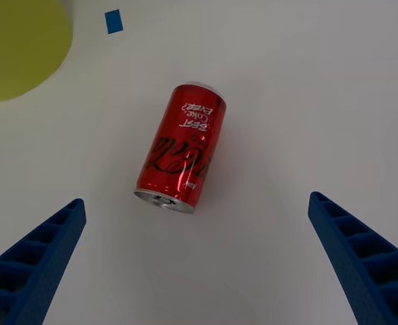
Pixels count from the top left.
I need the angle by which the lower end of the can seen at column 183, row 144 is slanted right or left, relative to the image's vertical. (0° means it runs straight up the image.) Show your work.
Ends: lower column 163, row 207; upper column 201, row 84
Result: Left by 17 deg.
